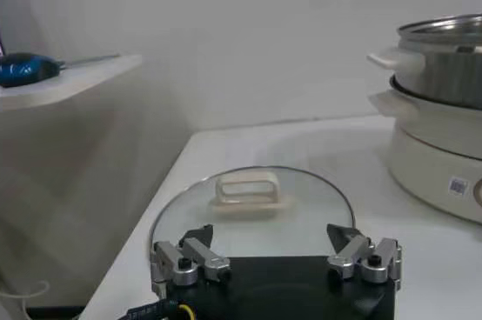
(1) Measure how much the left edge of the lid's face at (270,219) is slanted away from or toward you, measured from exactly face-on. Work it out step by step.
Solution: Normal (right, down, forward): (-0.14, -0.86, -0.48)
Result: Away from me by 7°
